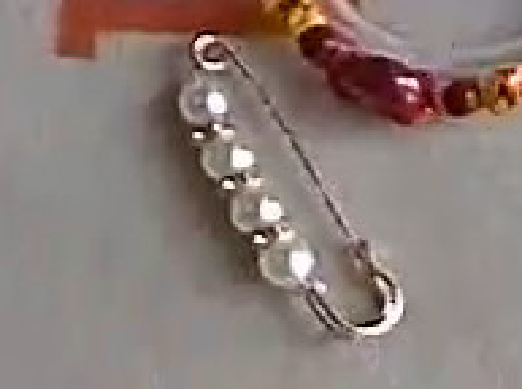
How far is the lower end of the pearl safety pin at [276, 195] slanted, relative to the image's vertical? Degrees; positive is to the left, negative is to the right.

-31

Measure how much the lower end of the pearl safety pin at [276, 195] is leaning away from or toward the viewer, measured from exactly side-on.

Toward by 7 degrees.

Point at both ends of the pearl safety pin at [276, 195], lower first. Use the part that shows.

[367, 345] and [187, 42]

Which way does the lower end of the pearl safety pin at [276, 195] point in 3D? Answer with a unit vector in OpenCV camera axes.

[0.48, 0.87, -0.13]

